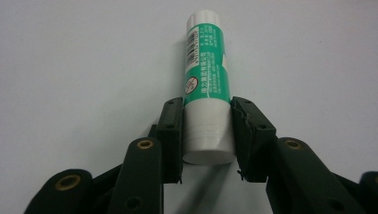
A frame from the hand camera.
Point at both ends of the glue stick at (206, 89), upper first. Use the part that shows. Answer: (203, 10) and (210, 164)
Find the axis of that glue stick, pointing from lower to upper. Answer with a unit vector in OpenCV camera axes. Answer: x=0.00, y=-0.88, z=0.48
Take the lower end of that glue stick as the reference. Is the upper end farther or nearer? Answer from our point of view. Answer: Farther
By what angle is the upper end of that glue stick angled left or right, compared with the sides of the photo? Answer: Left by 3°
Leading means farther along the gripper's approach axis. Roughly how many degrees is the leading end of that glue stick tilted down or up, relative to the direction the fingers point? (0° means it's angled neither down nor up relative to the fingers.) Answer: Up by 44°
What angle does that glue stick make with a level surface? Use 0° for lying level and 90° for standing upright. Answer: 1°
